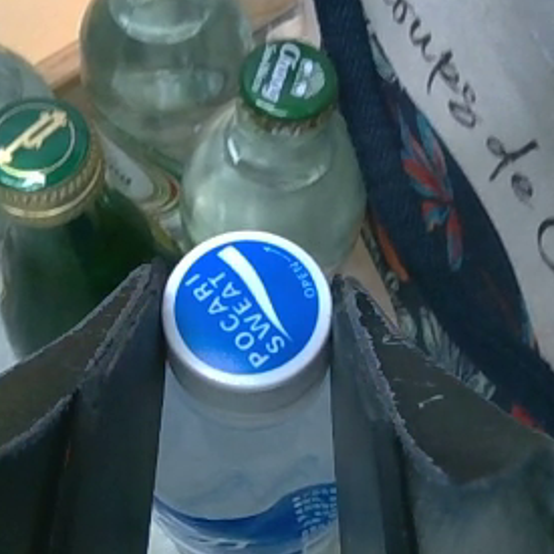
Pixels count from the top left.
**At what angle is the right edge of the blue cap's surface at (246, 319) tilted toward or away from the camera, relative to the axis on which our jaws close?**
away from the camera by 1 deg

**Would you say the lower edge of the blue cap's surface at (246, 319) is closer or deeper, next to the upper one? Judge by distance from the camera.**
closer

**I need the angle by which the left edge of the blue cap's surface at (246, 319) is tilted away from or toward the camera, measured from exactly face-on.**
away from the camera by 2 deg

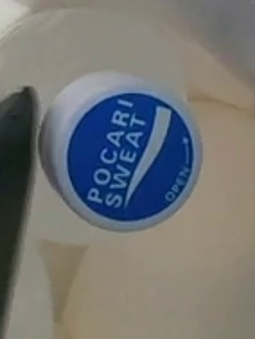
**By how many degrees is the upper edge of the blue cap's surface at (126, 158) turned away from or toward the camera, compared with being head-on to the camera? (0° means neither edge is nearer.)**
toward the camera by 9 deg

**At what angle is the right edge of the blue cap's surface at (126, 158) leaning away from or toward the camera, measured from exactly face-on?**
away from the camera by 11 deg

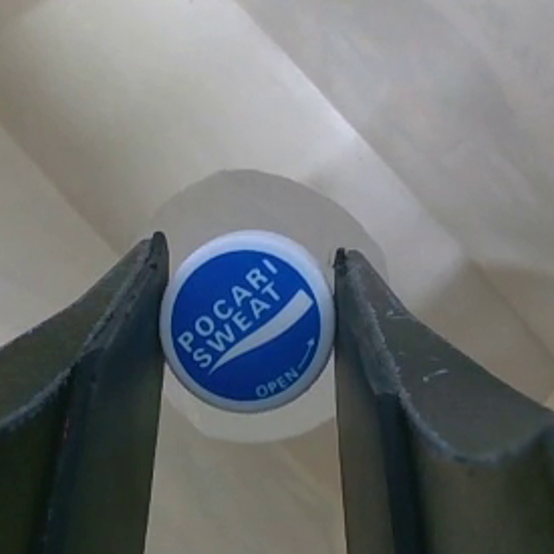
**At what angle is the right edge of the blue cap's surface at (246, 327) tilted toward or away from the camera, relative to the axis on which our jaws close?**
0 deg

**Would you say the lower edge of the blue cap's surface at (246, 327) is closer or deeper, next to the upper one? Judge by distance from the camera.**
deeper

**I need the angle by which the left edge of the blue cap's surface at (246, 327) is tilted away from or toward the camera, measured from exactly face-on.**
away from the camera by 3 deg

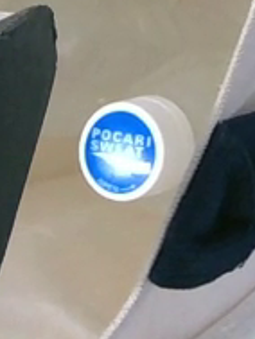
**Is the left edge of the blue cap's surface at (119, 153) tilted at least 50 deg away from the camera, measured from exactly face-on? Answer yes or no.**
no

